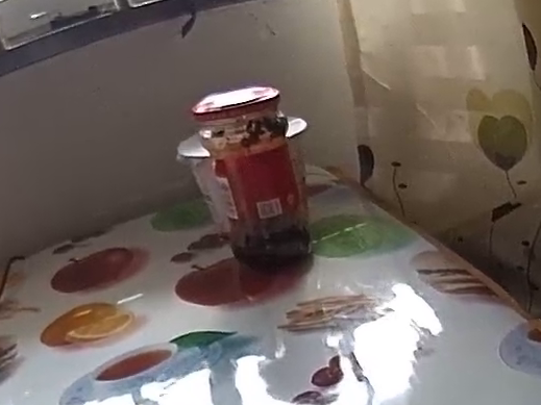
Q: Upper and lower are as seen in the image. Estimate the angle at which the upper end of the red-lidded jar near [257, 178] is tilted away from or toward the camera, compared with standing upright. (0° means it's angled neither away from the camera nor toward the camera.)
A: 1° away from the camera
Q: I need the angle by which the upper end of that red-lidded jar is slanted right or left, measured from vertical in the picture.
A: 14° left
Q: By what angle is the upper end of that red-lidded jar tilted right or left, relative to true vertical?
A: 1° right
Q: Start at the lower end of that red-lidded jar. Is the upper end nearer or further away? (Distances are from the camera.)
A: nearer
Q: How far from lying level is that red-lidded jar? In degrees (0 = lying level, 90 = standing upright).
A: 89°
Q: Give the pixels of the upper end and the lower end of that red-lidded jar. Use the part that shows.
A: [234, 89] and [278, 269]
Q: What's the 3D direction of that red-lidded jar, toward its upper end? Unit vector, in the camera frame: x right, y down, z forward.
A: (-0.19, -0.93, -0.31)
